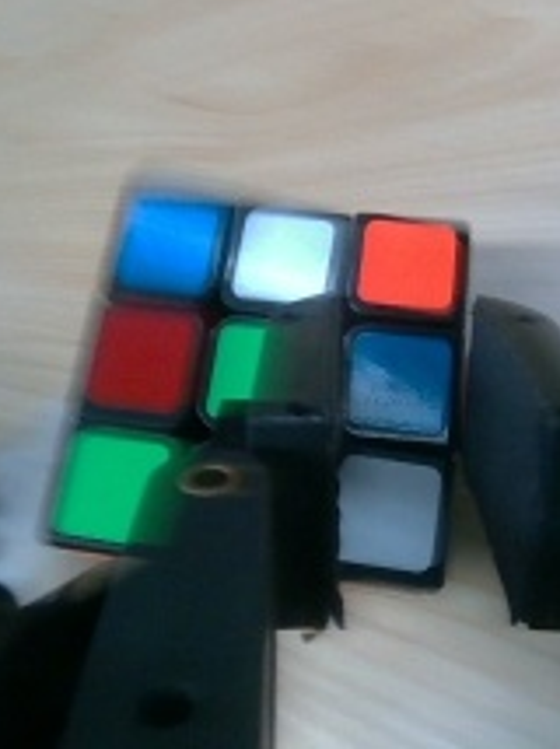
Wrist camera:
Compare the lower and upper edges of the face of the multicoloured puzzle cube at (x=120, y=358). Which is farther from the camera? Upper.
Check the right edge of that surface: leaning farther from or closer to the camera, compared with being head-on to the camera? Closer.
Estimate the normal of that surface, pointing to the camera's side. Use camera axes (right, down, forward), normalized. x=-0.29, y=-0.30, z=-0.91
